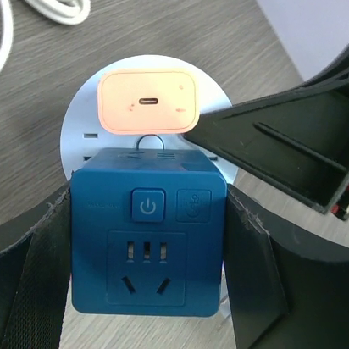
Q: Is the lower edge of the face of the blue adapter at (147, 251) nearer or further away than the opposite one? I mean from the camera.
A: Further away.
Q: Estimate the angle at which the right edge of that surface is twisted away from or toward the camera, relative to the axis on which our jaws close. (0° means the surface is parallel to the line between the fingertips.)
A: 0 degrees.
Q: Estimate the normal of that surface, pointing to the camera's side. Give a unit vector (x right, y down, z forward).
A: (0.05, 0.10, -0.99)
